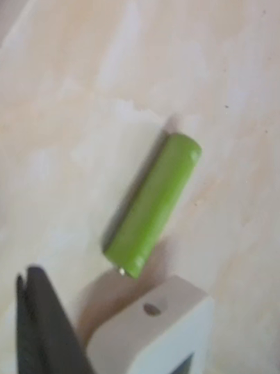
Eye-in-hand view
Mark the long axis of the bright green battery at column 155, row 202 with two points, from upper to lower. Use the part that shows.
column 188, row 136 and column 120, row 270
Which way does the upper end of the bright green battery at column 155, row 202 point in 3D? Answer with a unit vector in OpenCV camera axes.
[0.50, -0.85, 0.15]
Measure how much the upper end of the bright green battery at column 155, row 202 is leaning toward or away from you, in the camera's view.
Away from me by 8 degrees.
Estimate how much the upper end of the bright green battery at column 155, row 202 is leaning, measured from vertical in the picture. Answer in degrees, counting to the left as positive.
-27
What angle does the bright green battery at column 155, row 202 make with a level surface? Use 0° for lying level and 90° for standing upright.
2 degrees.
